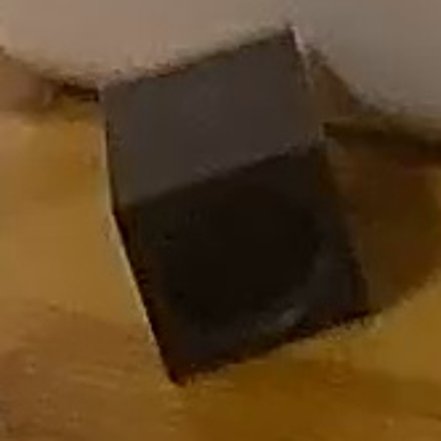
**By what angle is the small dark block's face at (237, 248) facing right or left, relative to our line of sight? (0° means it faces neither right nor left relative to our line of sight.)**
7° right

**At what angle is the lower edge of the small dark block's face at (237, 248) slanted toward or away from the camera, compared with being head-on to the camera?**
33° away

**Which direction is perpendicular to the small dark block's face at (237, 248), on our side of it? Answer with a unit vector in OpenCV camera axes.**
x=0.09, y=0.52, z=-0.85

